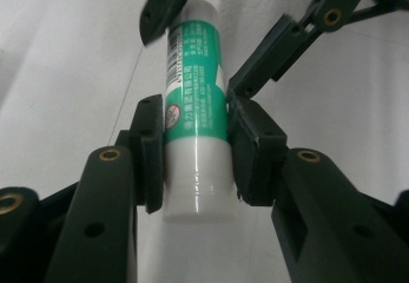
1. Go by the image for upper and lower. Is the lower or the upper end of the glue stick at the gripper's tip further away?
The upper end.
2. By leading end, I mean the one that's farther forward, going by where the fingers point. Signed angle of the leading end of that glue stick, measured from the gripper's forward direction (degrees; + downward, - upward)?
-50
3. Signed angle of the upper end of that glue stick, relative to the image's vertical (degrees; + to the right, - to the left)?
-1
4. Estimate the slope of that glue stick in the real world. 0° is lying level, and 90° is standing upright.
6°.
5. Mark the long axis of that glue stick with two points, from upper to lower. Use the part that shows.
(x=194, y=0) and (x=198, y=222)
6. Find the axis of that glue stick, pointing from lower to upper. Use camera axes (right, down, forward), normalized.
[-0.03, -0.92, 0.38]
